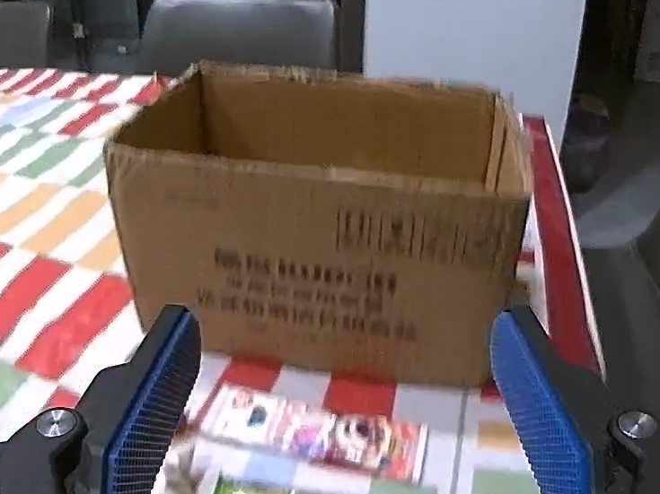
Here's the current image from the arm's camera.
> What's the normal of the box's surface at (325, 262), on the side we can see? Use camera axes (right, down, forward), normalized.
[-0.21, 0.61, -0.77]
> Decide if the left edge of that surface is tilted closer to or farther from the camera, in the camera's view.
Farther
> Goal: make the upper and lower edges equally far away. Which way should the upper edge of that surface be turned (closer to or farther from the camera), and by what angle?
Turn it 40° farther from the camera
